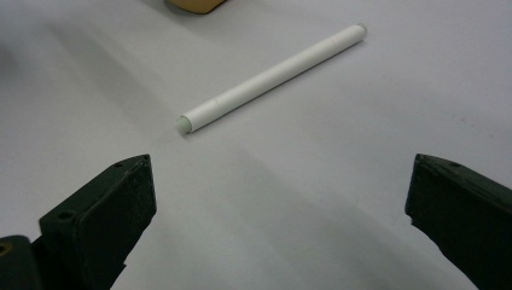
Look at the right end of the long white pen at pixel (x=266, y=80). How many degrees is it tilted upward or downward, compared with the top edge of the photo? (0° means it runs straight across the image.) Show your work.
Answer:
Ends: right (x=365, y=27); left (x=178, y=129)
Result: Up by 29 deg
